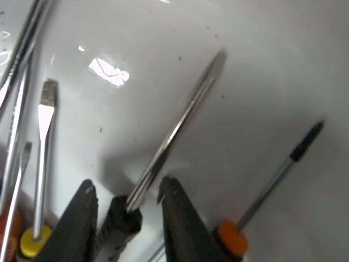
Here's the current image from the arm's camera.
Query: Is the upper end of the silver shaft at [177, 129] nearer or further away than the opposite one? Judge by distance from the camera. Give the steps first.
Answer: Ends: upper [224, 51]; lower [127, 212]
Axis, lower to upper (right, down, forward): (0.50, -0.75, -0.43)
Result: nearer
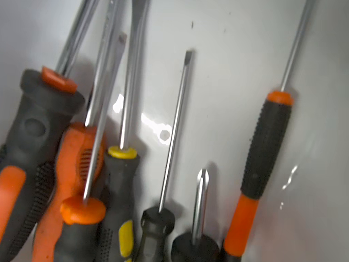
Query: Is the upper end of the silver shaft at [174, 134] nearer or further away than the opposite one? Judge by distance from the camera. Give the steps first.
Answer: Ends: upper [190, 49]; lower [159, 212]
Axis, lower to upper (right, down, forward): (0.20, -0.96, -0.18)
Result: nearer
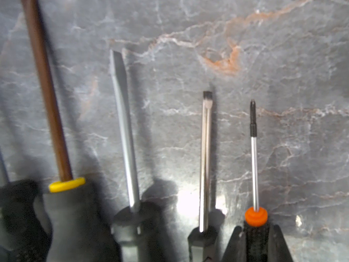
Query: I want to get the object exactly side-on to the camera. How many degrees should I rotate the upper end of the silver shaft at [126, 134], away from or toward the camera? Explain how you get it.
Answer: Ends: upper [115, 50]; lower [136, 212]
Axis, lower to upper (right, down, forward): (-0.09, -0.99, -0.06)
Result: turn it away from the camera by 4°
